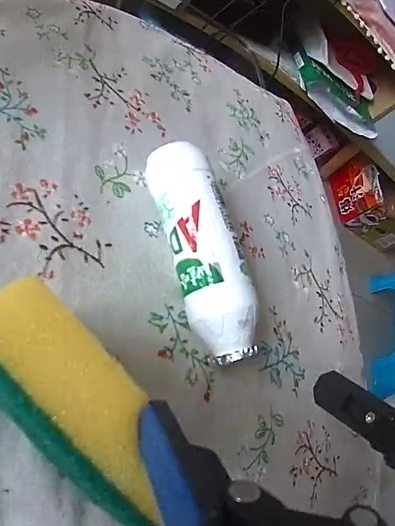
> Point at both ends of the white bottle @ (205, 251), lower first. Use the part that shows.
(236, 361) and (166, 144)
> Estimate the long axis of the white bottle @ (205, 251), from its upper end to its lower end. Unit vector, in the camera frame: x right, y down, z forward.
x=0.29, y=0.92, z=-0.25
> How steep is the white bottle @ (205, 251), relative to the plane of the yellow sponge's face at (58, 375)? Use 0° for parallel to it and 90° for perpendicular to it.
4 degrees
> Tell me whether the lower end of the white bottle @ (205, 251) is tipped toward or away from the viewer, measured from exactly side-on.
Toward the viewer
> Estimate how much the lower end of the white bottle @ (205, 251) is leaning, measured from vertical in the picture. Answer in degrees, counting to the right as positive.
18
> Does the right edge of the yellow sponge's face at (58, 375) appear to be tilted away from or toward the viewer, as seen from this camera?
Away from the viewer
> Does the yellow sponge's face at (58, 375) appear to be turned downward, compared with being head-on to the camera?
No
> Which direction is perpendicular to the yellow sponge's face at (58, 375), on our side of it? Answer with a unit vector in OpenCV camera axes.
x=0.48, y=-0.43, z=-0.77
